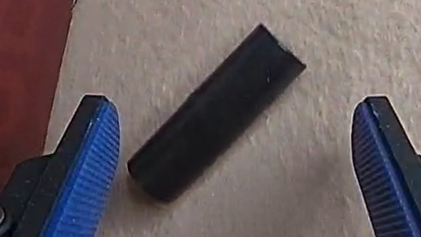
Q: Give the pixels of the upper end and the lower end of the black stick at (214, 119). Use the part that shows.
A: (284, 44) and (142, 193)
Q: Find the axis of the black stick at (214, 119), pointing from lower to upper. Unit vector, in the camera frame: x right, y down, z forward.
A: [0.66, -0.71, -0.25]
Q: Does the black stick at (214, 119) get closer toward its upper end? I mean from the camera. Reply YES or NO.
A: YES
